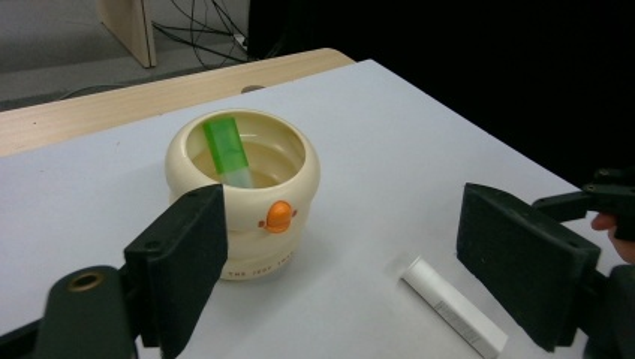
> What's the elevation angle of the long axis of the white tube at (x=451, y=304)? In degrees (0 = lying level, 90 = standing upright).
2 degrees
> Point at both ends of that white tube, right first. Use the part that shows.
(x=502, y=351) and (x=407, y=264)
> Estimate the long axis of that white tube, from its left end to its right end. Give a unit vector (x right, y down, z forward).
x=0.69, y=0.64, z=-0.35
